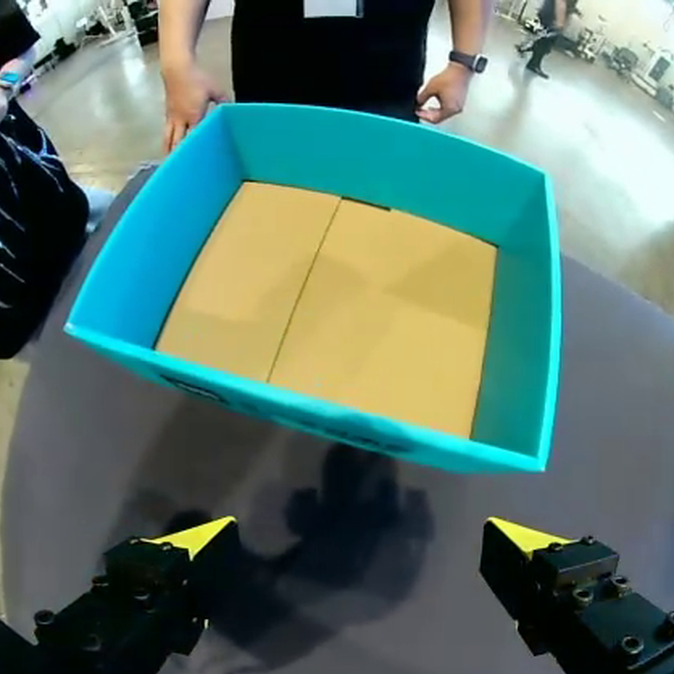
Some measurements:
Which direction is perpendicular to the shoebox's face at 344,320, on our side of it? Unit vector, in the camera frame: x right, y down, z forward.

(0.00, -0.36, -0.93)

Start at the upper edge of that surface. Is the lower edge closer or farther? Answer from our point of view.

closer

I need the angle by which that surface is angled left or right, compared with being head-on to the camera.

1 degree right

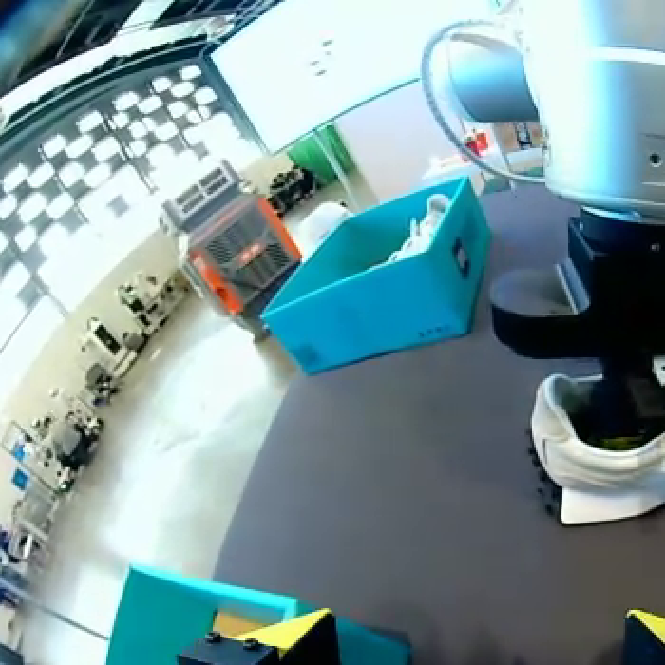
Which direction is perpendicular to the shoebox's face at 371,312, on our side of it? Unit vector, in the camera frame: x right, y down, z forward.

(-0.31, 0.64, -0.70)

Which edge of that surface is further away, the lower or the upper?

the lower edge

